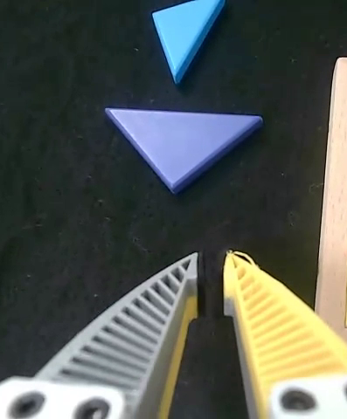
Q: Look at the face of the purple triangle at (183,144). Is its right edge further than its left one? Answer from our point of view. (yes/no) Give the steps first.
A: Normal (right, down, forward): [-0.18, -0.25, -0.95]
Result: no
